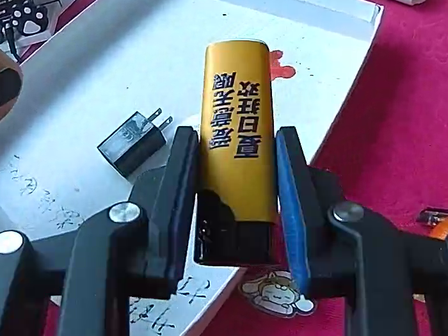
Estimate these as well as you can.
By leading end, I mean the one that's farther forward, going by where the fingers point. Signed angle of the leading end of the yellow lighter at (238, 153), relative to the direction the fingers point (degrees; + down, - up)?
-35
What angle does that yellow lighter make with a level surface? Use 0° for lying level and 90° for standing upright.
9°
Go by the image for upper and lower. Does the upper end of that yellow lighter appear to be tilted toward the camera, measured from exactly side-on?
nope
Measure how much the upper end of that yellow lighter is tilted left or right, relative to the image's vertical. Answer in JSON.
{"direction": "none", "degrees": 0}
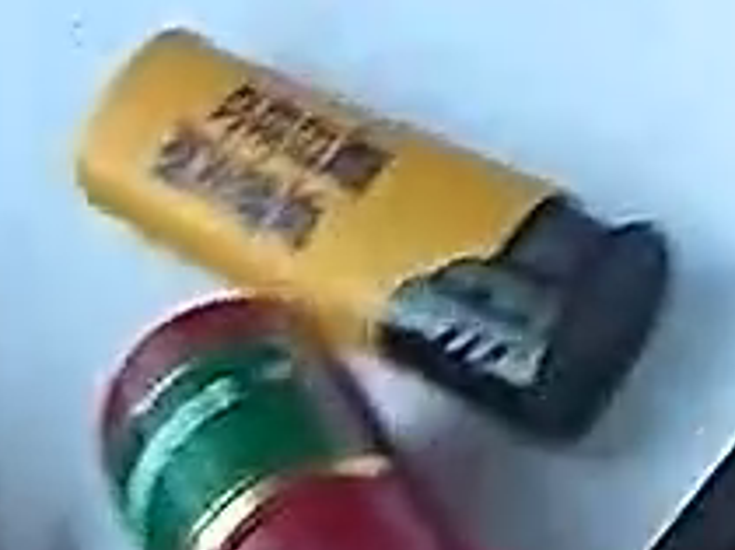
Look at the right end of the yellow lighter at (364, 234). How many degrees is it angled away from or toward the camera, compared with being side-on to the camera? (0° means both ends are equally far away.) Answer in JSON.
{"direction": "toward", "degrees": 43}
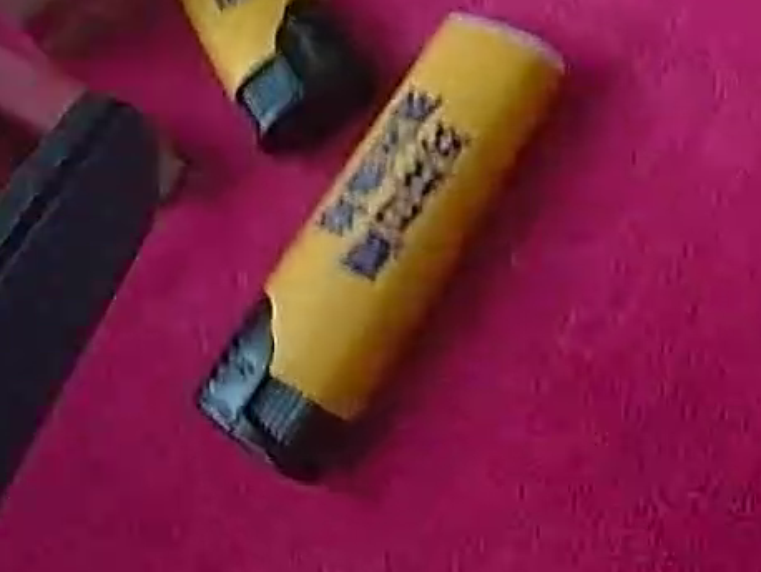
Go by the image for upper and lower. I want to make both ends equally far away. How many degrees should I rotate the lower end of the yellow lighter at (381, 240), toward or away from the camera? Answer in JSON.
{"turn": "away", "degrees": 9}
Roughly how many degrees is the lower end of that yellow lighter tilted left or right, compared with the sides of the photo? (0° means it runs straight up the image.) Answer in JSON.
{"direction": "left", "degrees": 31}
